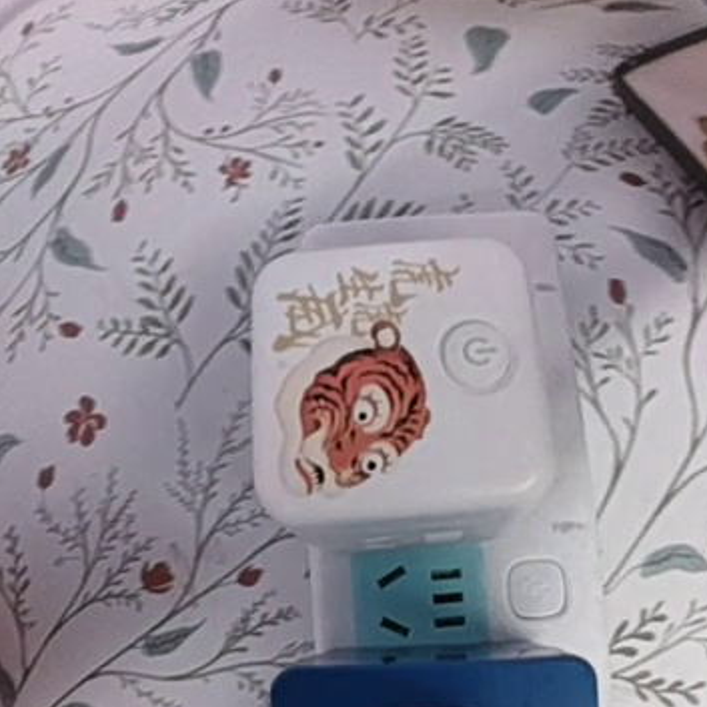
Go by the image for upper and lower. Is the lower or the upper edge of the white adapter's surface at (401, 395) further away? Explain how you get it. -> Normal (right, down, forward): x=-0.06, y=-0.37, z=-0.93
Result: the upper edge
